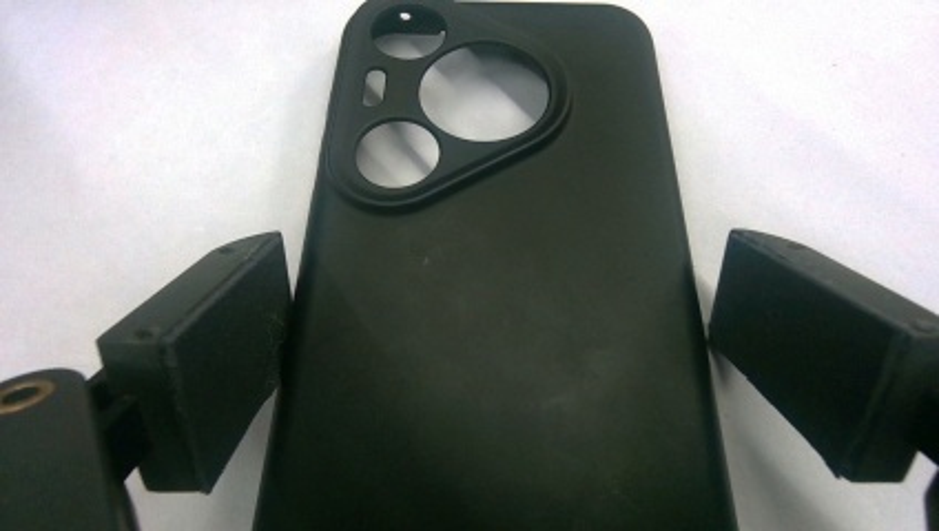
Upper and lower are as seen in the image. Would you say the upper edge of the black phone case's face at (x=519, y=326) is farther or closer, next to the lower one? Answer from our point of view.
farther
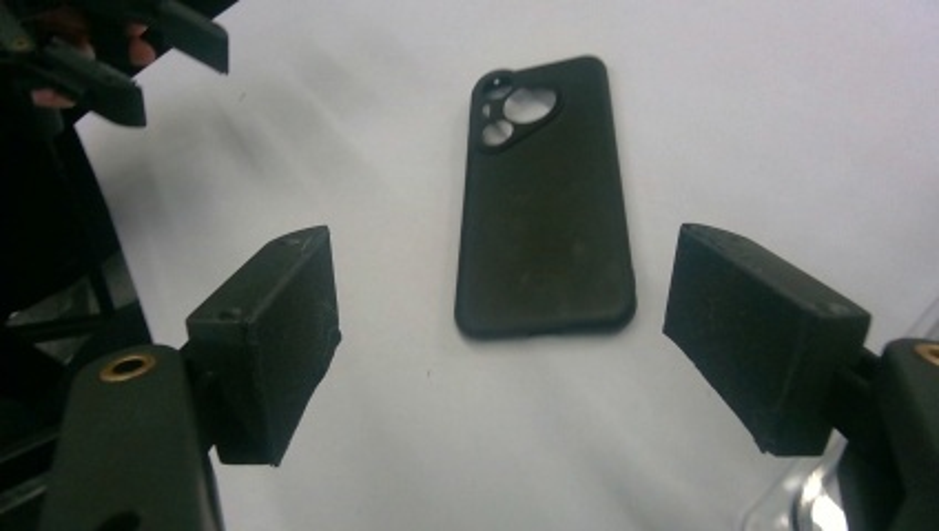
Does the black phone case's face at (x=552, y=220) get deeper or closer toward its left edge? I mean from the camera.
deeper
